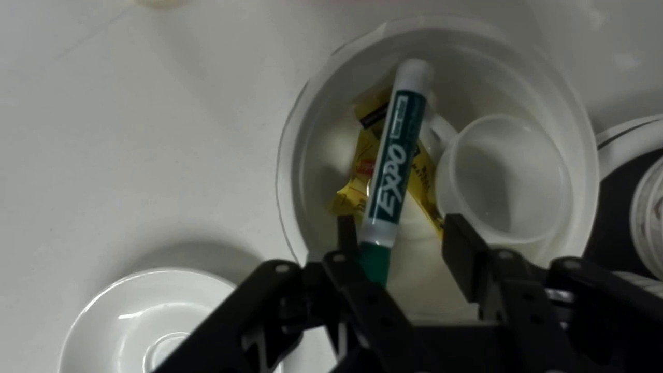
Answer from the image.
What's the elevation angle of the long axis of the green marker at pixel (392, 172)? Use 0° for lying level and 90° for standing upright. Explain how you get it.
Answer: Ends: lower (368, 282); upper (416, 58)
Axis, upper to lower (right, down, forward): (-0.22, 0.97, -0.06)
Up: (0.09, 0.05, -0.99)
Result: 5 degrees.
